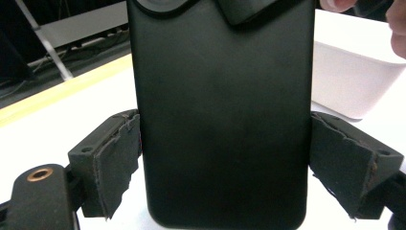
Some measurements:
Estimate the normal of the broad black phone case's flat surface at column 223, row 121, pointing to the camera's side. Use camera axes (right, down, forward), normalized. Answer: [-0.07, 0.14, -0.99]
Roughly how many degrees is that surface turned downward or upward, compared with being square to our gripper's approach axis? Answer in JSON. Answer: {"direction": "up", "degrees": 9}
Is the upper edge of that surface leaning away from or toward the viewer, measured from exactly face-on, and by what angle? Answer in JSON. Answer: {"direction": "toward", "degrees": 10}
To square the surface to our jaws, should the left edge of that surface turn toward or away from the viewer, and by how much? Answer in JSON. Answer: {"turn": "toward", "degrees": 4}
